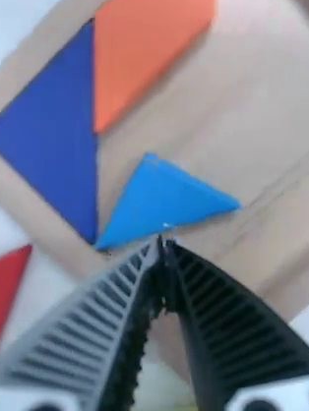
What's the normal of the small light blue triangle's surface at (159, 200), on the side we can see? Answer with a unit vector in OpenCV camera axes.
(-0.10, 0.22, -0.97)
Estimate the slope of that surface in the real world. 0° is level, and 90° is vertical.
1°
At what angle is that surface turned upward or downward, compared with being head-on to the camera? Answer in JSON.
{"direction": "down", "degrees": 12}
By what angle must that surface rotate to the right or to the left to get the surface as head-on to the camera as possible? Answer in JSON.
{"turn": "right", "degrees": 5}
